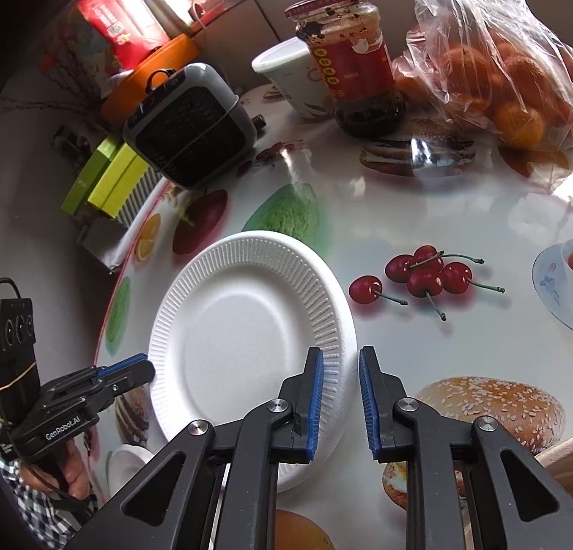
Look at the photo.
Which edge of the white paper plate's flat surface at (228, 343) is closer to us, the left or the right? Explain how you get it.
Normal (right, down, forward): x=-0.47, y=-0.38, z=-0.80
Result: Right.
